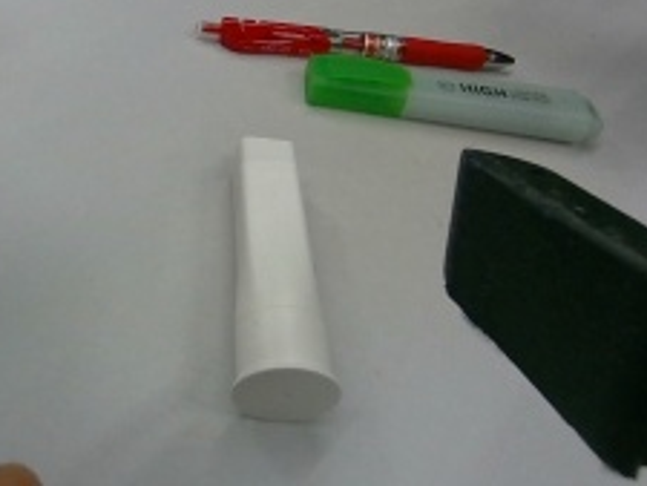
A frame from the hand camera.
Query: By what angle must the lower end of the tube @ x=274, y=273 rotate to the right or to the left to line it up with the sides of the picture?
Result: turn it 5 degrees to the left
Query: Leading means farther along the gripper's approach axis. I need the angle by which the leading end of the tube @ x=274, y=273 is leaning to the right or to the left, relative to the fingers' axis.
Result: 4 degrees to the right
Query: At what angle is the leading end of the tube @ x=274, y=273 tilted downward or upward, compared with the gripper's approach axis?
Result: 23 degrees upward
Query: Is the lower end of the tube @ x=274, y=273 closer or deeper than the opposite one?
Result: closer
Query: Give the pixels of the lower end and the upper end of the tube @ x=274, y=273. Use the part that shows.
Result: x=285, y=422 and x=263, y=137
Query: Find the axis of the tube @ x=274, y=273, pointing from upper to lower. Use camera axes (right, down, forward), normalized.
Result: x=0.11, y=0.76, z=-0.64
